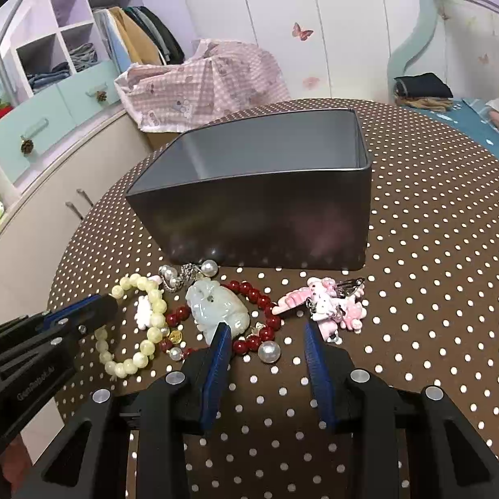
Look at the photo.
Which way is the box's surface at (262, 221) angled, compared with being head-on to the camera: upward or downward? downward
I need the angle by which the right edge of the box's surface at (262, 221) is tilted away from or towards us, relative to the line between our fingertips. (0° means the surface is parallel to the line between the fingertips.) 12° towards us
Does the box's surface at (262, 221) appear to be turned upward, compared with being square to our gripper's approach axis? no
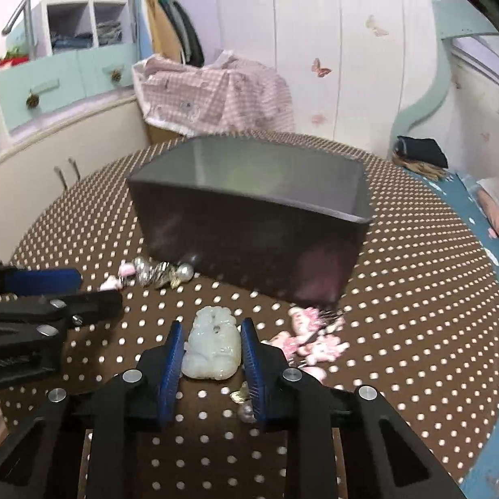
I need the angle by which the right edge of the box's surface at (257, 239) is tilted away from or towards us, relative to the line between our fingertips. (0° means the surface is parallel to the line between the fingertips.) 27° towards us
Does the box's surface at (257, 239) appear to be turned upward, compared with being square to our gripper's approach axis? no
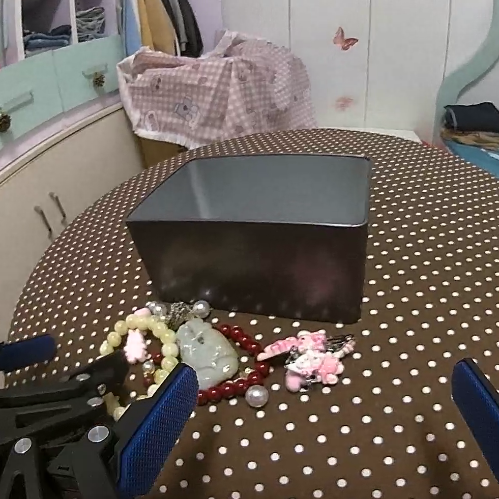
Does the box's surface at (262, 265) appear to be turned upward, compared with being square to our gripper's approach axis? no
